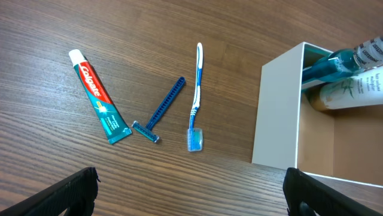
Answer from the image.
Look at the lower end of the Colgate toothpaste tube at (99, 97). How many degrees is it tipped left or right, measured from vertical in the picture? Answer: 28 degrees right
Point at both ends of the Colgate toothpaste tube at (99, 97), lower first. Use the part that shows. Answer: (122, 139) and (73, 49)
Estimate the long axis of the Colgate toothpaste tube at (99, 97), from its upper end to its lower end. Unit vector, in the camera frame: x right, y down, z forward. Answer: x=0.46, y=0.88, z=0.04
